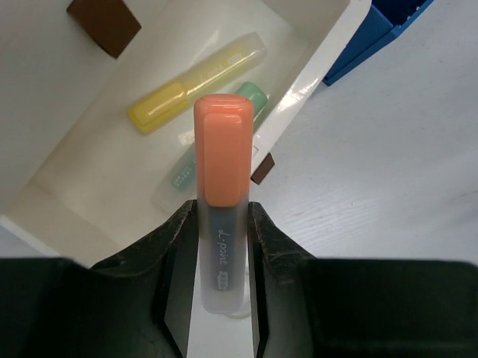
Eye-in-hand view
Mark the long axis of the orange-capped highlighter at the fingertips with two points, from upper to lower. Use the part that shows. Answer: x=224, y=94 and x=221, y=314
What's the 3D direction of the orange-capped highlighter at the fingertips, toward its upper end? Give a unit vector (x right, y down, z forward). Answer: (0.04, -0.88, -0.47)
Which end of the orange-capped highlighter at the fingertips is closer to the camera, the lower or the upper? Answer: The upper end
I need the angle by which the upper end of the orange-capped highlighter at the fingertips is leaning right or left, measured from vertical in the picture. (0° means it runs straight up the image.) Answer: Right by 1°
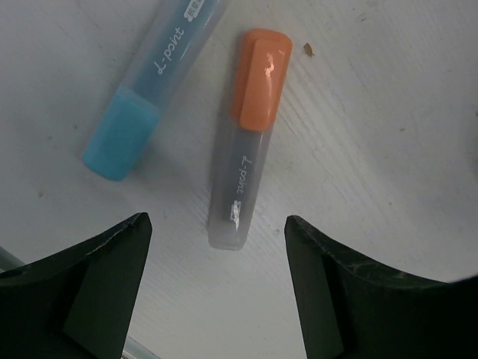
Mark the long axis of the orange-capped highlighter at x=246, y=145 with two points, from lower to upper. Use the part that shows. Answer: x=223, y=249 and x=271, y=30
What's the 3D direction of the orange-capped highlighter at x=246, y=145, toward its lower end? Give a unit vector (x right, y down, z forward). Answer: (-0.19, 0.89, 0.42)
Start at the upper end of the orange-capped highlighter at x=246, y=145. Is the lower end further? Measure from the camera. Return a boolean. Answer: True
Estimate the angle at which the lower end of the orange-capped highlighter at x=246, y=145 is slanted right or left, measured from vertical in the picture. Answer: Left by 12°
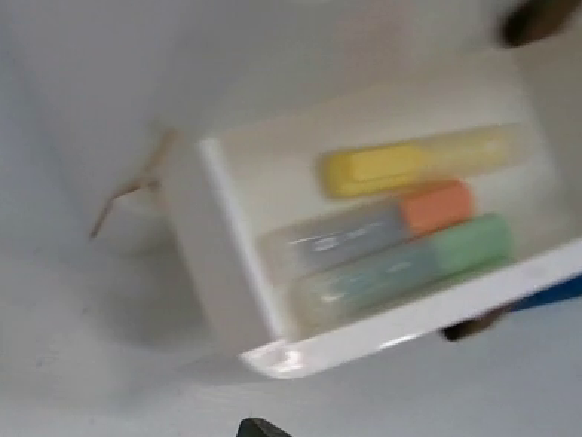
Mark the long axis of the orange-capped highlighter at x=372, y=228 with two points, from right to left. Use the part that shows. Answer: x=473, y=196 and x=284, y=256
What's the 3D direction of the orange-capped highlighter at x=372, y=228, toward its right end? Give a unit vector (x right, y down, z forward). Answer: (0.84, -0.24, 0.49)
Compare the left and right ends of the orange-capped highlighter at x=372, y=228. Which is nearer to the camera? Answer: The left end
